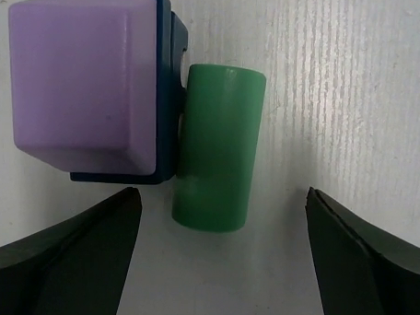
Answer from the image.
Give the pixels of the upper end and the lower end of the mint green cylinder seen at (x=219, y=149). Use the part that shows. (x=228, y=66) and (x=210, y=231)
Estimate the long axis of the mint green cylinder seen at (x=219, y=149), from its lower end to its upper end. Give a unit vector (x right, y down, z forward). (0.10, -0.97, -0.20)
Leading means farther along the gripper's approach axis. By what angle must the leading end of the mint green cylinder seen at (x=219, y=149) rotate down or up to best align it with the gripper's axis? turn it 50° down
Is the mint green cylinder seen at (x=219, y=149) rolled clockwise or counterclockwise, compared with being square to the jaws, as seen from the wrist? clockwise
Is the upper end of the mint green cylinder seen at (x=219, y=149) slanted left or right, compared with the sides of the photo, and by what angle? 6° right
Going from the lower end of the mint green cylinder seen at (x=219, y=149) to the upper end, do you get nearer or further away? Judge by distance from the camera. nearer
